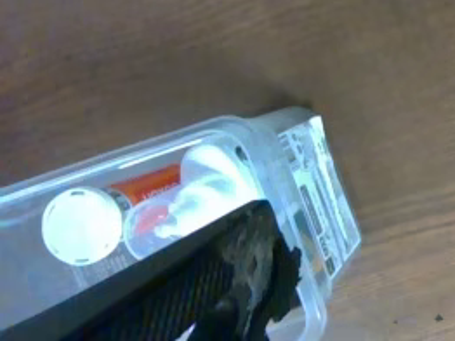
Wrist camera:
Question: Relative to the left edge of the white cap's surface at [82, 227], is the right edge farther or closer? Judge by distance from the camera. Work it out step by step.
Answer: Normal (right, down, forward): x=-0.51, y=0.23, z=-0.83
Result: Closer.

